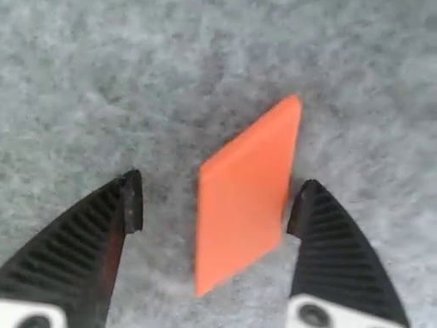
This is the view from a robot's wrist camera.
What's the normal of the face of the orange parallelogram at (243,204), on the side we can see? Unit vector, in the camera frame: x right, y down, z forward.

x=0.24, y=0.52, z=-0.82

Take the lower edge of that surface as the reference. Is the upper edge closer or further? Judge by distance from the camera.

closer

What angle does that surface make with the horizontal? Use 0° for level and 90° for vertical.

4°

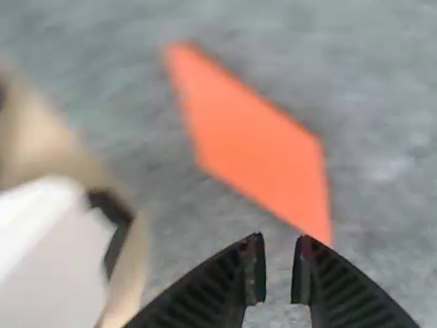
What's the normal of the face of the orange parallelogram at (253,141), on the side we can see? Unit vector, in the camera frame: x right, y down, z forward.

x=-0.14, y=0.42, z=-0.89

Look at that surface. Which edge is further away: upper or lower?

the lower edge

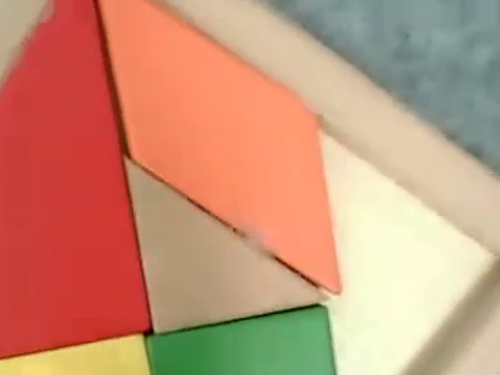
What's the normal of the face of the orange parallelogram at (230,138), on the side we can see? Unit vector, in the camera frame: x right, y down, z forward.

x=0.13, y=-0.06, z=-0.99

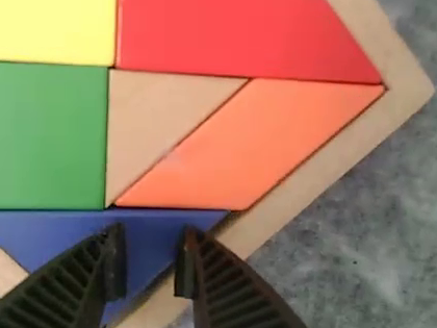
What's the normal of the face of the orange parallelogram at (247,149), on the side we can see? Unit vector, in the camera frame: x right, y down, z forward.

x=0.23, y=0.24, z=-0.94

